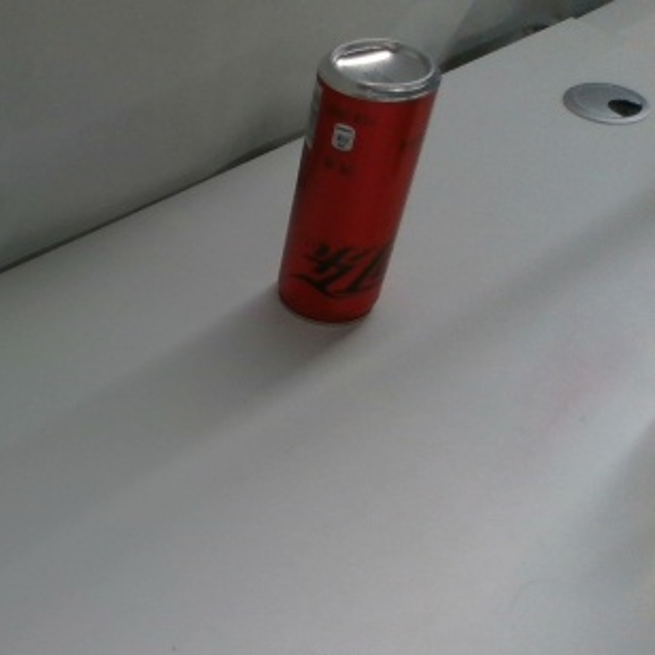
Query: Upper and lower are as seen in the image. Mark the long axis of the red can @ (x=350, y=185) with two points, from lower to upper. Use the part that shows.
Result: (x=317, y=320) and (x=385, y=40)
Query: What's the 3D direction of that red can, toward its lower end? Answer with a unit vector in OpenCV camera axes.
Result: (-0.18, 0.82, 0.54)
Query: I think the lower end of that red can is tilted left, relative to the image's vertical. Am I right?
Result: yes
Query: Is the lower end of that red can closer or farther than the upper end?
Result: farther
